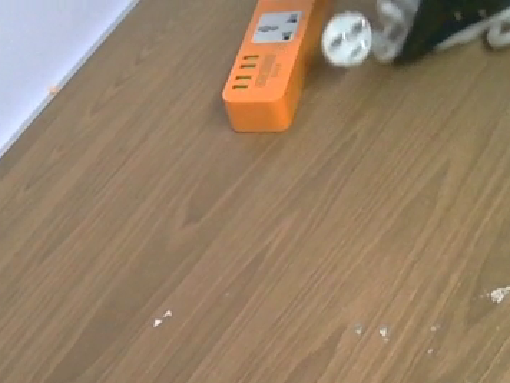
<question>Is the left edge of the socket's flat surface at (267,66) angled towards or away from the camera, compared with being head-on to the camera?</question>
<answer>Away from the camera</answer>
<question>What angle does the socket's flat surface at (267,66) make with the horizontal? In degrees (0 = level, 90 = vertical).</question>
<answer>3 degrees</answer>
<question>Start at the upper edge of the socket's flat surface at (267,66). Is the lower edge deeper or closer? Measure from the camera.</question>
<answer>Closer</answer>
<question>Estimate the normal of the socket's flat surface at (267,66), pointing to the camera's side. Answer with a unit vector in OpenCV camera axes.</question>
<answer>[-0.20, -0.62, -0.76]</answer>
